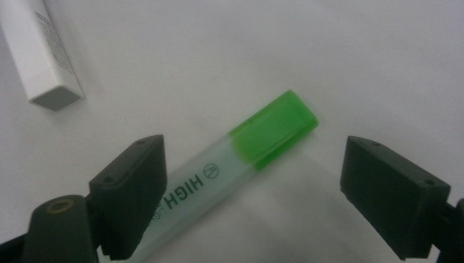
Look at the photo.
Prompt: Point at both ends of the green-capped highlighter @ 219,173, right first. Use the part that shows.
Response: 301,101 and 124,255

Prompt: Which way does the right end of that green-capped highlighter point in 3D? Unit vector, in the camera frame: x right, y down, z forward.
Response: x=0.76, y=-0.64, z=0.13

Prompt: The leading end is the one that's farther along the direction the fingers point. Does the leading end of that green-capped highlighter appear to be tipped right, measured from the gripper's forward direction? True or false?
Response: True

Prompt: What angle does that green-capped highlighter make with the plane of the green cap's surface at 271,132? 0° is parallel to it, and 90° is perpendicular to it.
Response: 1 degree

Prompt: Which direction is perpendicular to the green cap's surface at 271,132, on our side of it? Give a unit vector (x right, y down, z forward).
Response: x=-0.02, y=-0.25, z=-0.97

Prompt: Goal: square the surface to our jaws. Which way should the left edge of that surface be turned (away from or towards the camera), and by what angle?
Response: Turn it 2 degrees towards the camera

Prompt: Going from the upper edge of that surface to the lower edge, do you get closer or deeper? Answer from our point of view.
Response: Closer

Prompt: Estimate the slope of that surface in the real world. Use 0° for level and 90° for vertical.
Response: 2 degrees

